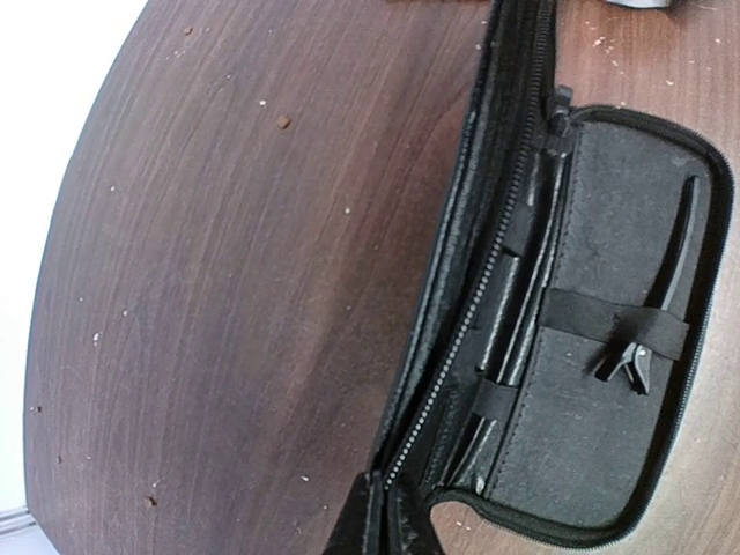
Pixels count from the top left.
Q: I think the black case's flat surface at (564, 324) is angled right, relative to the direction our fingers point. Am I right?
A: no
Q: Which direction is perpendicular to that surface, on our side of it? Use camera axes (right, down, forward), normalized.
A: x=-0.32, y=-0.08, z=-0.94
